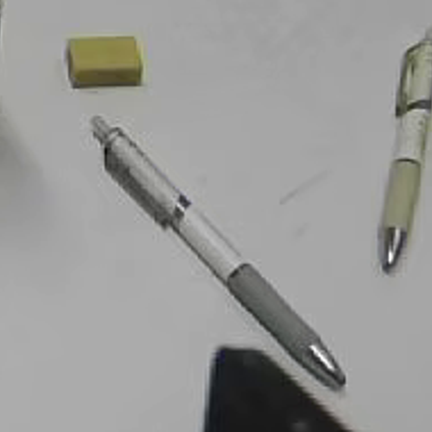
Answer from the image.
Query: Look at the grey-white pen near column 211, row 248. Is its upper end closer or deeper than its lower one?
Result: deeper
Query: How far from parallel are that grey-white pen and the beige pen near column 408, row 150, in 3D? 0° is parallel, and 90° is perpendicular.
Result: 55°
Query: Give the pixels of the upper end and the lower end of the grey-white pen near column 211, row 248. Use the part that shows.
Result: column 87, row 123 and column 345, row 384
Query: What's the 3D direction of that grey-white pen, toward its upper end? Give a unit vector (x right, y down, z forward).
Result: x=-0.65, y=-0.66, z=0.37
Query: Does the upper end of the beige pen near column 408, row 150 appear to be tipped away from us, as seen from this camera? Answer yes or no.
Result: yes
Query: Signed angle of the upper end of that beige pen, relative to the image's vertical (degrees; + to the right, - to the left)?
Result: 8
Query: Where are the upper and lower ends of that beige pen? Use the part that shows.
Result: column 426, row 27 and column 390, row 272
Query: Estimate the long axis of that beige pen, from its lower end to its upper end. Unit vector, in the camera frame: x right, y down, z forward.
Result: x=0.21, y=-0.71, z=0.67
